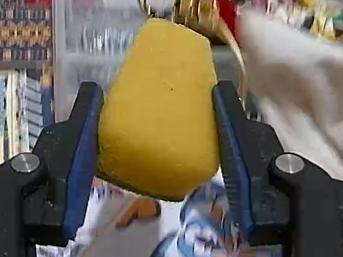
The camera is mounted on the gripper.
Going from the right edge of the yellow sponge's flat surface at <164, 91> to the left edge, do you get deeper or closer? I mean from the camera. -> closer
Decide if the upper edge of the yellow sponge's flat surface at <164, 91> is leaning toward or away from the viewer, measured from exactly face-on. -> away from the viewer
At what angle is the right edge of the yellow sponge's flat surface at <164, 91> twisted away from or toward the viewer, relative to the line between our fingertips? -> away from the viewer by 8 degrees
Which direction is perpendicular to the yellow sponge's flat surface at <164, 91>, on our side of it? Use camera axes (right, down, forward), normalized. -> x=0.17, y=-0.63, z=-0.76
